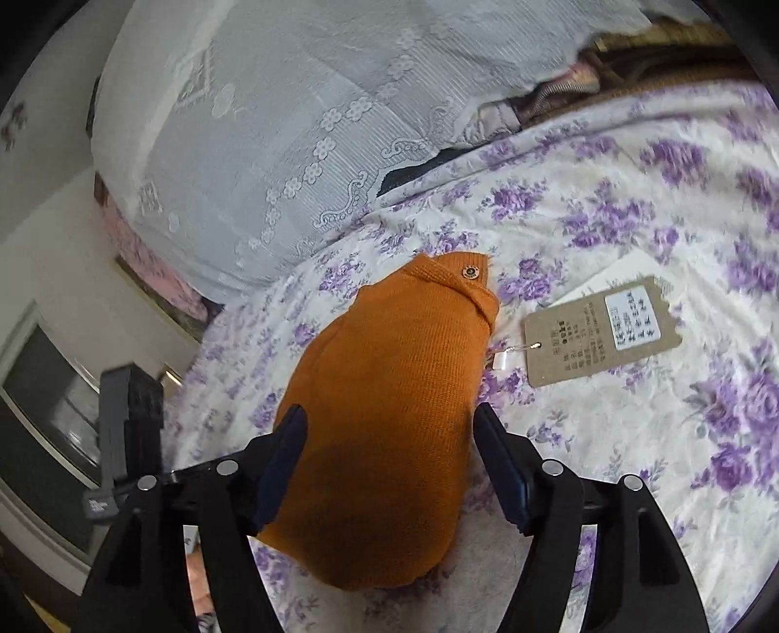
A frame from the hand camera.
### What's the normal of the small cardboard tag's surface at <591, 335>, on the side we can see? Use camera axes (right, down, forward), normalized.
[-0.65, -0.60, -0.46]

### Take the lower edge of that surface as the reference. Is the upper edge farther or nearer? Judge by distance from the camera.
Farther

